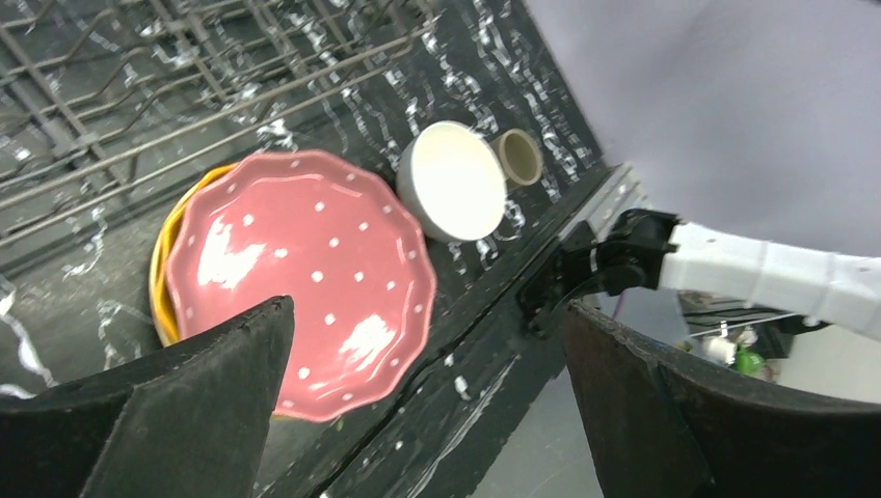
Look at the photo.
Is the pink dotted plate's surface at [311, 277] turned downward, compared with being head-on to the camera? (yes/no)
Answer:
No.
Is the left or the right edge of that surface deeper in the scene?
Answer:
Right.
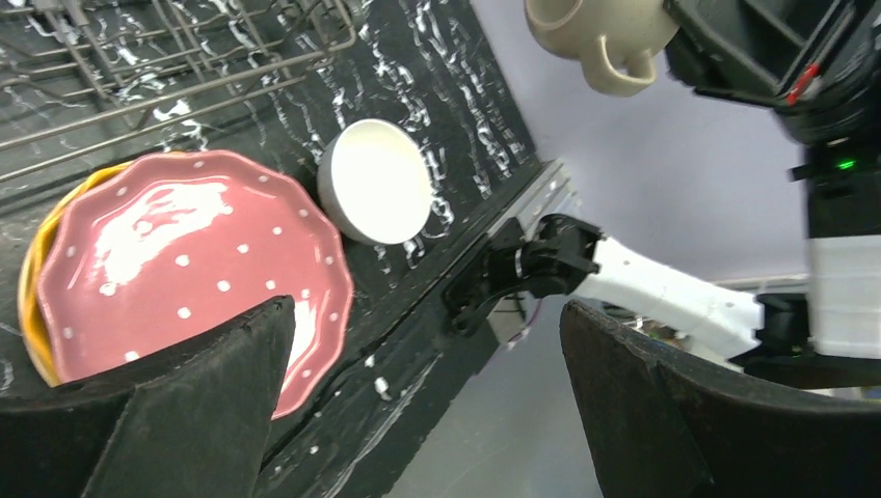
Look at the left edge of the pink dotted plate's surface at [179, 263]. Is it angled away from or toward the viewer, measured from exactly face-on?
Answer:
Toward.
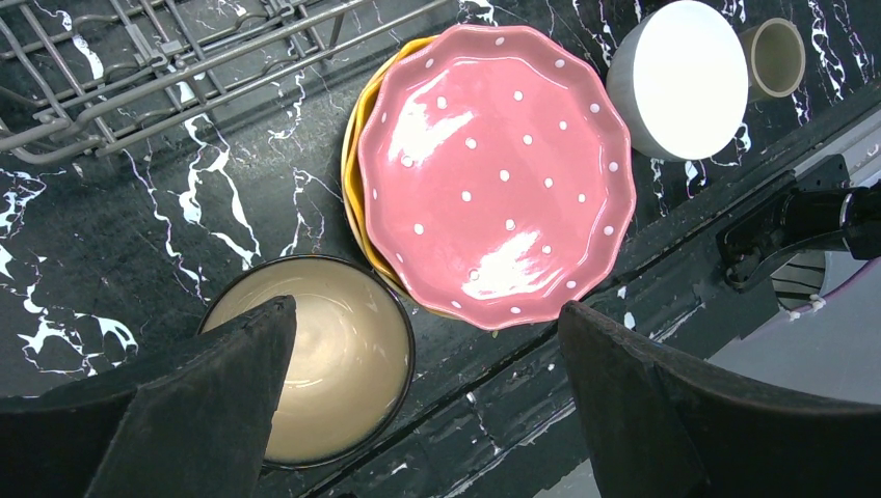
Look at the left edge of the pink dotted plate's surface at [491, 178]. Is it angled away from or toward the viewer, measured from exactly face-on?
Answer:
Toward.
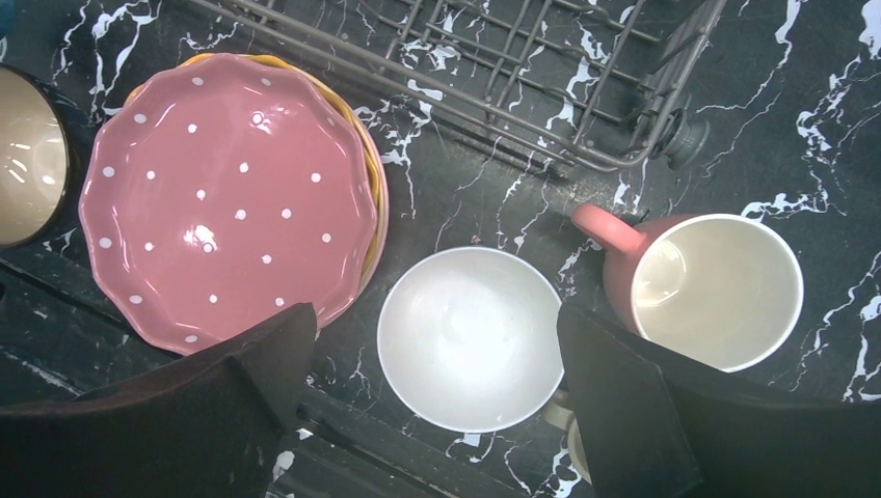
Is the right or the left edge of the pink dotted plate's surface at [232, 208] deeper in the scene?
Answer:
Left.
